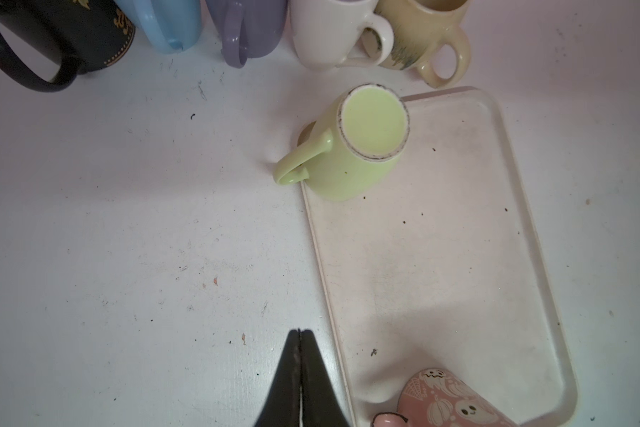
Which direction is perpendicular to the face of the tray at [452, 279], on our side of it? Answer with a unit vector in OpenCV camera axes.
x=0.19, y=-0.08, z=-0.98
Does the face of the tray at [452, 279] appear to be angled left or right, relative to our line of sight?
Right.
